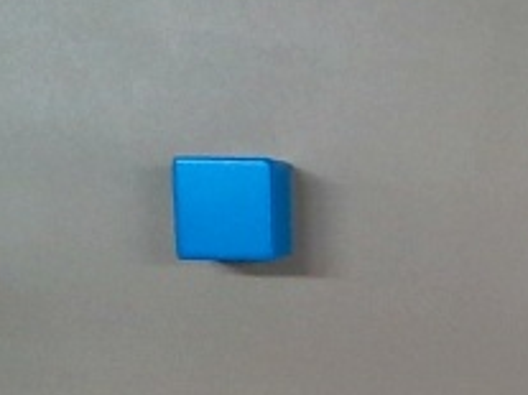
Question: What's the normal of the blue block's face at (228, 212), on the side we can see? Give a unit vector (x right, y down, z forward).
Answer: (-0.18, 0.00, -0.98)

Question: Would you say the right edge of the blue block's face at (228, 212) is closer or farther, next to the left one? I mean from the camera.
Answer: Closer.

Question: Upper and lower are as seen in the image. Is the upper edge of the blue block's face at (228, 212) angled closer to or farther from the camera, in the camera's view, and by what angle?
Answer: 1° closer to the camera.

